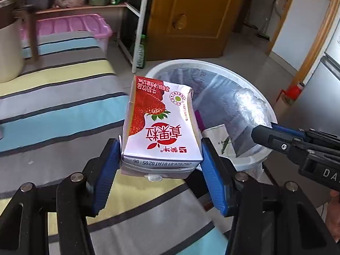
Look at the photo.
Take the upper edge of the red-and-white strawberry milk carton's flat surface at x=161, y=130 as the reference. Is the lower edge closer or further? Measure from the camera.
Closer
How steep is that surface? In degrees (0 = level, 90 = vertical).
3 deg
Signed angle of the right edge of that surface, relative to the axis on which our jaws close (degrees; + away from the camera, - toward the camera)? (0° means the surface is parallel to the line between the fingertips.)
12
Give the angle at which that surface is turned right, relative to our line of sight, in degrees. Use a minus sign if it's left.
16
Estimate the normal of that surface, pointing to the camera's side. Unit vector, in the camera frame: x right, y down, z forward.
x=0.25, y=-0.58, z=-0.77
